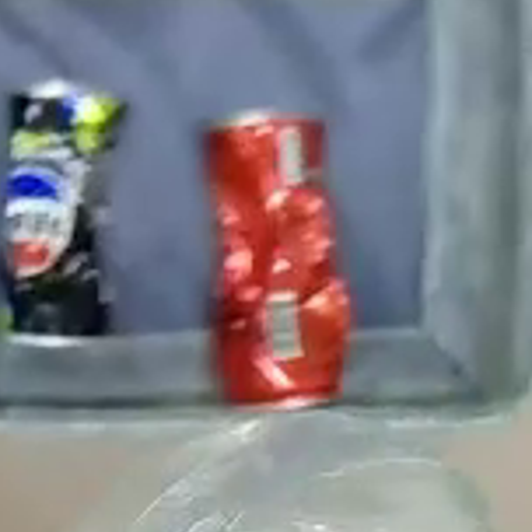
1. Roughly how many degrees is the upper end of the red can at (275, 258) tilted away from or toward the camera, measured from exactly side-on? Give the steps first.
Ends: upper (260, 113); lower (290, 403)
Axis, lower to upper (right, down, forward): x=-0.10, y=-0.99, z=-0.08
Result: Toward by 5 degrees.
